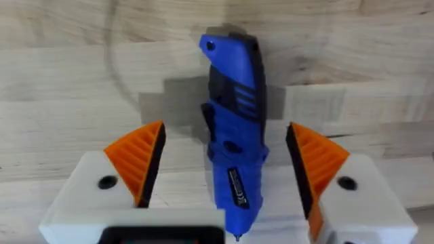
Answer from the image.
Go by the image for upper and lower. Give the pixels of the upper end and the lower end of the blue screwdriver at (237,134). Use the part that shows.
(237,32) and (237,240)
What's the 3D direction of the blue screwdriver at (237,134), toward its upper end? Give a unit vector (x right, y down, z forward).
x=-0.03, y=-0.92, z=-0.40
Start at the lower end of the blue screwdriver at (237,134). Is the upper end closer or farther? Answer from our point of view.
closer
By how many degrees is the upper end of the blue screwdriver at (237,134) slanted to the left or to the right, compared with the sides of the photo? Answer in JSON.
{"direction": "none", "degrees": 0}
